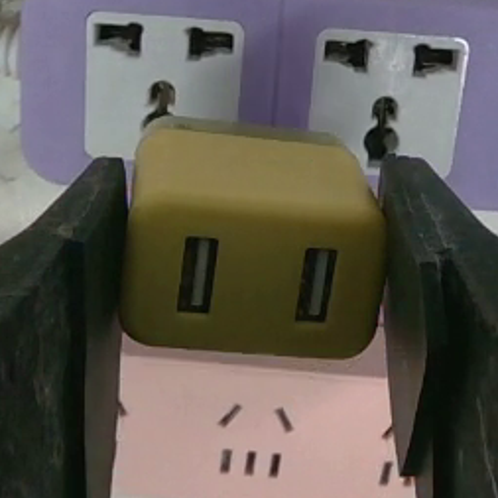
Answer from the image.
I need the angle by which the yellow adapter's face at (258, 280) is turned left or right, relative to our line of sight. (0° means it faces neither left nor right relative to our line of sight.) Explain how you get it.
Normal (right, down, forward): (-0.01, 0.43, -0.90)
Result: 0 degrees
